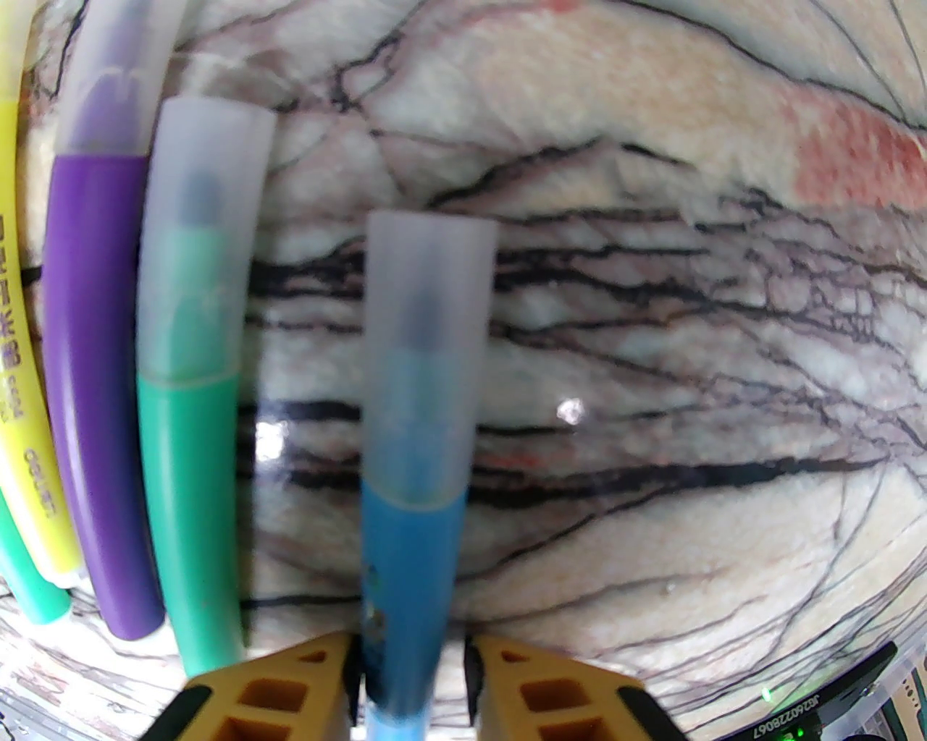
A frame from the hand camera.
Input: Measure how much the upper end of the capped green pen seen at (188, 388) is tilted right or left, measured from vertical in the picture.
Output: 0 degrees
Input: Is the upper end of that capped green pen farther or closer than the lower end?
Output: Closer
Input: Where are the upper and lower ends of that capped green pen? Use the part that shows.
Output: (217, 98) and (220, 675)
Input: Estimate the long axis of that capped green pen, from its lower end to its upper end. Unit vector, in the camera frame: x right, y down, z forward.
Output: x=0.19, y=-0.94, z=-0.29
